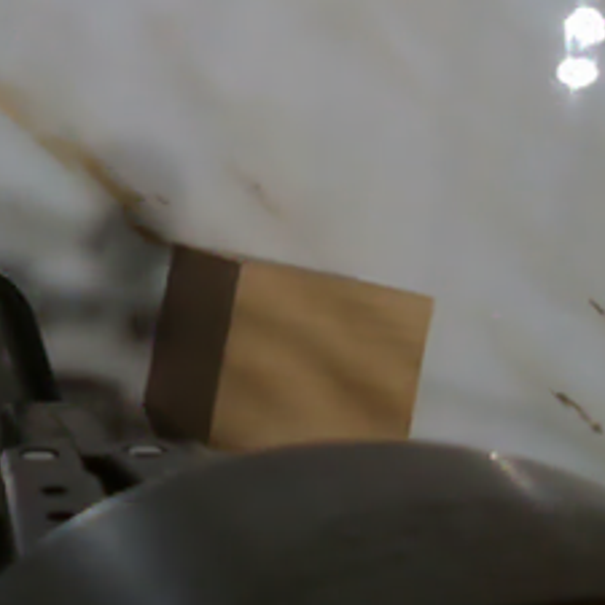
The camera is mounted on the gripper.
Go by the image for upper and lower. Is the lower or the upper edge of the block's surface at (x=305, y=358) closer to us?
upper

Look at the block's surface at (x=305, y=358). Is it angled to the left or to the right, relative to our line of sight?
right

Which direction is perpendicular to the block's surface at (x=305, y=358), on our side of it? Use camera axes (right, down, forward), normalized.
x=0.37, y=0.15, z=-0.92

